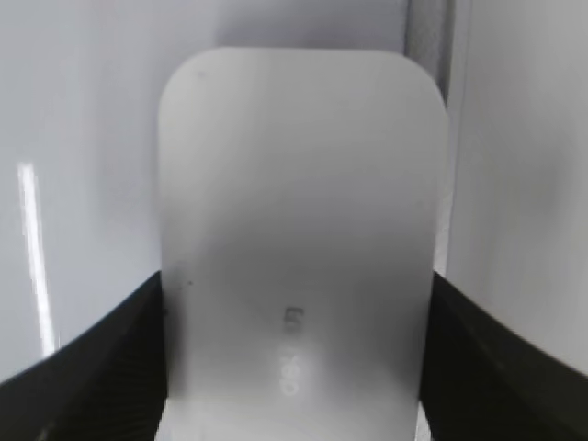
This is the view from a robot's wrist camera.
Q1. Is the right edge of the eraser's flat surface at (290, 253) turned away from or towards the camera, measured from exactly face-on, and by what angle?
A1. Towards by 1 deg

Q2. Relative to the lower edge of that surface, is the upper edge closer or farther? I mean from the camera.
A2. Closer

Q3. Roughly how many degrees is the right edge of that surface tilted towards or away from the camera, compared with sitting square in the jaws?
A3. Towards by 2 deg

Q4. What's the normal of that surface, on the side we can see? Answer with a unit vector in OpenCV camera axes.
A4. [-0.01, 0.22, -0.97]

